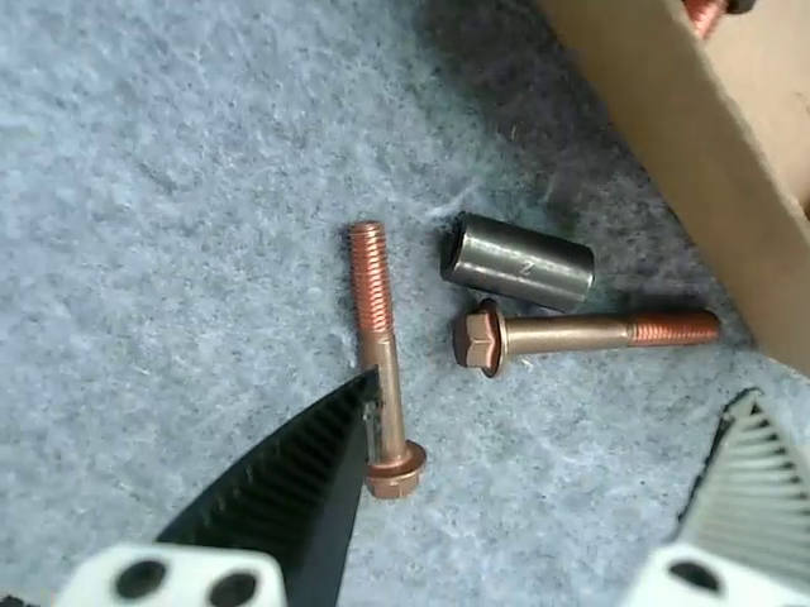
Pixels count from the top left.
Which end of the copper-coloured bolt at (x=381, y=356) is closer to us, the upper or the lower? Upper.
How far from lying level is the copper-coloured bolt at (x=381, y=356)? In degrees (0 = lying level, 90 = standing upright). 1 deg.
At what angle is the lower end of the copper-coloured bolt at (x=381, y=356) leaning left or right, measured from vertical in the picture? 8 deg right.
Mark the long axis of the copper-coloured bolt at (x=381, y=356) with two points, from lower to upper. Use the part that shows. (x=401, y=497) and (x=361, y=222)
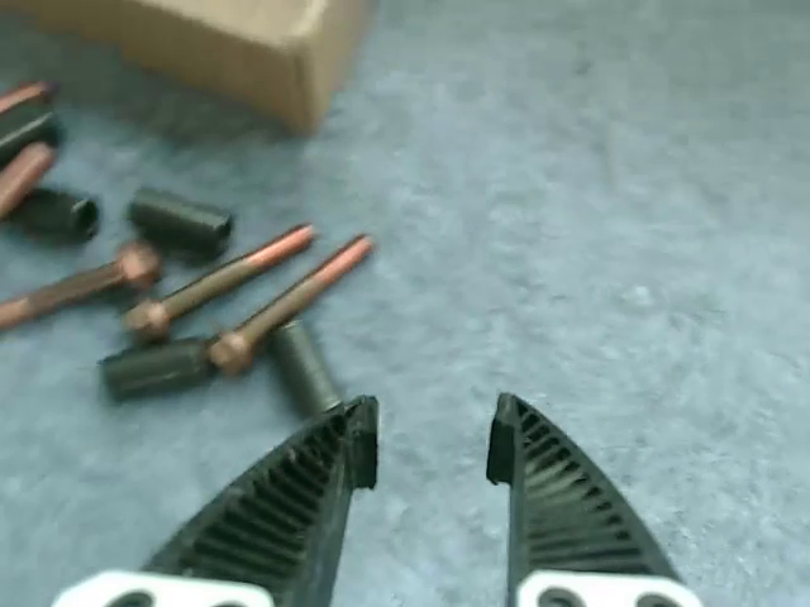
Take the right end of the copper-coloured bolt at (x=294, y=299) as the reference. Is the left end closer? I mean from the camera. Yep.
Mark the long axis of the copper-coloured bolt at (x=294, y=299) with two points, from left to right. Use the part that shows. (x=214, y=363) and (x=370, y=239)
